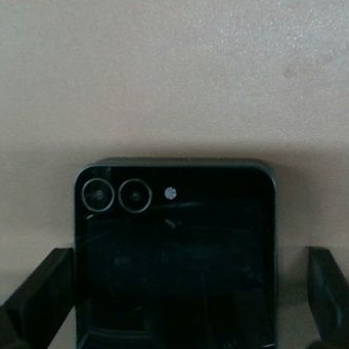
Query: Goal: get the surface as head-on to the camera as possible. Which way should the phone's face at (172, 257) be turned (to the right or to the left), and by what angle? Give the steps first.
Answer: Normal (right, down, forward): (-0.17, 0.17, -0.97)
Result: turn it 10° right
